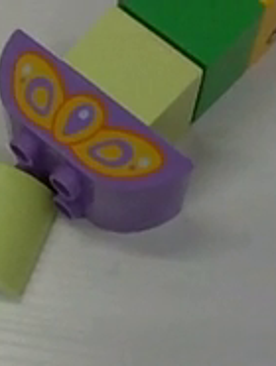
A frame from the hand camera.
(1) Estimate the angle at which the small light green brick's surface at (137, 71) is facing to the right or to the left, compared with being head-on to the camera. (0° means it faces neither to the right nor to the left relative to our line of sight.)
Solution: 1 degree to the right
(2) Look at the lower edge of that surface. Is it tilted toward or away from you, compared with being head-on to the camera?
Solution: Toward me
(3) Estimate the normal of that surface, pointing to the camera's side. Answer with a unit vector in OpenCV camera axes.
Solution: [0.03, -0.38, -0.92]
